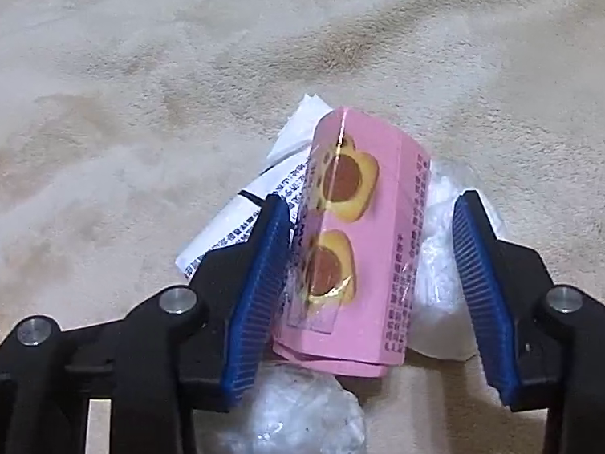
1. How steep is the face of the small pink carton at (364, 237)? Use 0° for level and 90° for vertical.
29 degrees.
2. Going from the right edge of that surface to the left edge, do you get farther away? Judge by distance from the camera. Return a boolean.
False
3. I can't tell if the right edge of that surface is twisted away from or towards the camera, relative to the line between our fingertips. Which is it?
Away from the camera.
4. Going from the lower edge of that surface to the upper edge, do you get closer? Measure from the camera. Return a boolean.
False
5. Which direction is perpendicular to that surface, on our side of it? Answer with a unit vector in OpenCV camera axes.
(0.29, -0.24, -0.93)
